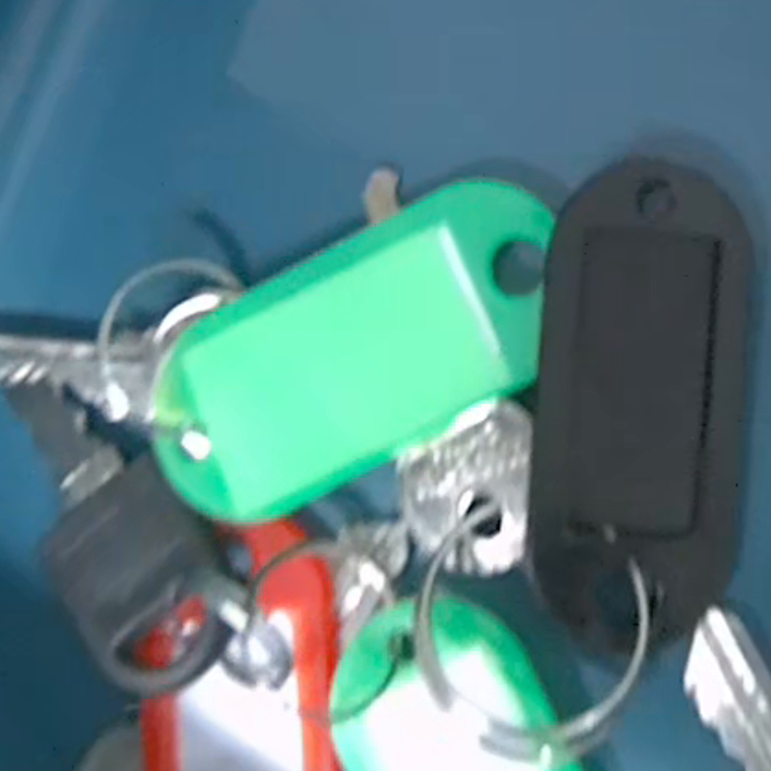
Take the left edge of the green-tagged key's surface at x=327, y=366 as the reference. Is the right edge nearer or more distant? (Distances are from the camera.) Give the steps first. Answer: Normal (right, down, forward): [-0.16, 0.11, -0.98]
Result: Nearer
